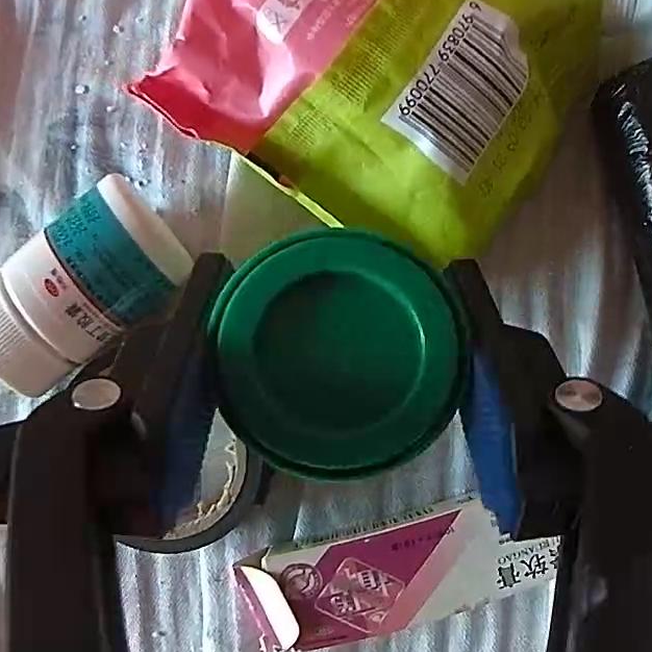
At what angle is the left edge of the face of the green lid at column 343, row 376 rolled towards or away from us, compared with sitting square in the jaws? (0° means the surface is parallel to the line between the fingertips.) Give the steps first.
Normal (right, down, forward): (-0.03, 0.06, -1.00)
Line between the fingertips: (1.00, 0.00, 0.01)
Result: away from us by 2 degrees

